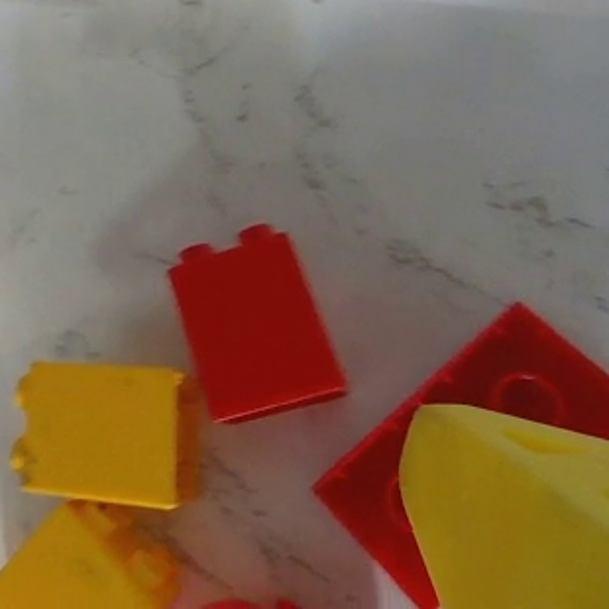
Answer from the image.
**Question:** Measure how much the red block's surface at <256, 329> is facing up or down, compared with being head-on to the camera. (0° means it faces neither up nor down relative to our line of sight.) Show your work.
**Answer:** Normal (right, down, forward): [-0.06, -0.15, -0.99]
Result: up by 7 degrees

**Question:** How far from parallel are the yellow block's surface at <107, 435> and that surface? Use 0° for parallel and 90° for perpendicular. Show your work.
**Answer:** Normal (right, down, forward): [-0.05, -0.14, -0.99]
Other normal: [-0.06, -0.15, -0.99]
Result: 1 degree

